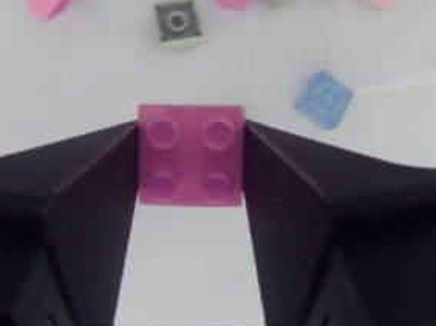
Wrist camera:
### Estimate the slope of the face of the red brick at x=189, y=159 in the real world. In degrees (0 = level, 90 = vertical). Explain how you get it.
Normal (right, down, forward): [0.02, 0.28, -0.96]
Up: [0.16, 0.04, -0.99]
Result: 16 deg

